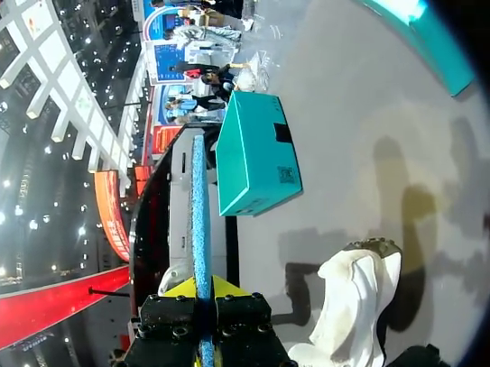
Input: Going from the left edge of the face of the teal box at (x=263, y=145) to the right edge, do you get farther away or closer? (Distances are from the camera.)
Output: farther away
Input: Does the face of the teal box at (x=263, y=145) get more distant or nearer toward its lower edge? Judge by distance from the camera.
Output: nearer
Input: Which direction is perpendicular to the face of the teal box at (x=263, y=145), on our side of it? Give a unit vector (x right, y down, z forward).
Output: (0.30, -0.32, -0.90)
